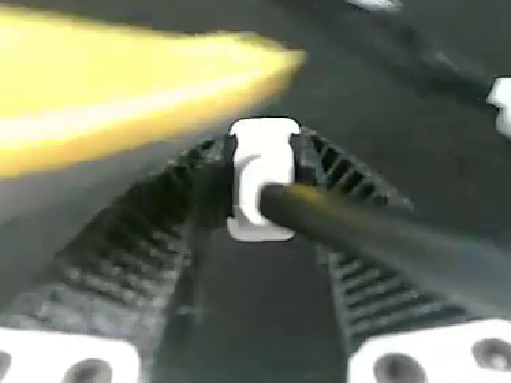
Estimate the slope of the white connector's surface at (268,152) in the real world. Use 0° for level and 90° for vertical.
22 degrees.

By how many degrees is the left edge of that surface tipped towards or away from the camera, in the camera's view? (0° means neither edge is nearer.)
Towards by 4 degrees.

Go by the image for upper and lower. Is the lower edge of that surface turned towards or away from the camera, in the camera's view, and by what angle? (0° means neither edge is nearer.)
Towards by 38 degrees.

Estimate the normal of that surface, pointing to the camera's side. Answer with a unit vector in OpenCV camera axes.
(0.03, -0.56, -0.83)

